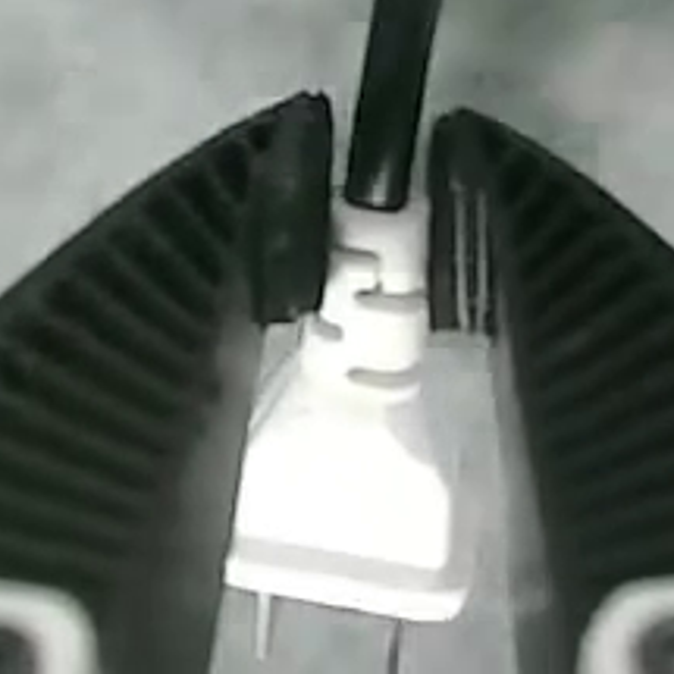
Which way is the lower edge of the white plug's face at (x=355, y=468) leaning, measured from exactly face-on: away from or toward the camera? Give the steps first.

Normal (right, down, forward): (-0.07, 0.48, -0.87)
Result: away

